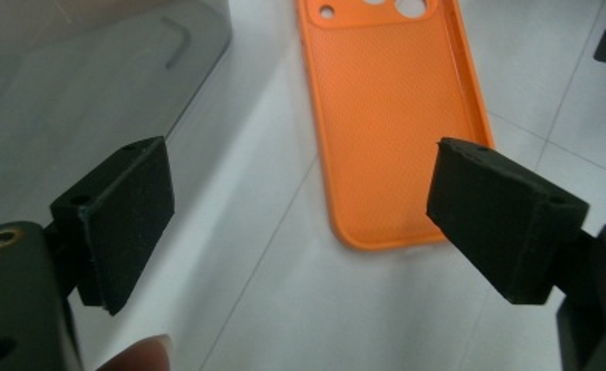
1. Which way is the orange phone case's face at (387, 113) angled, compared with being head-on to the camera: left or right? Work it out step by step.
Normal (right, down, forward): x=0.11, y=-0.20, z=-0.97
Result: right
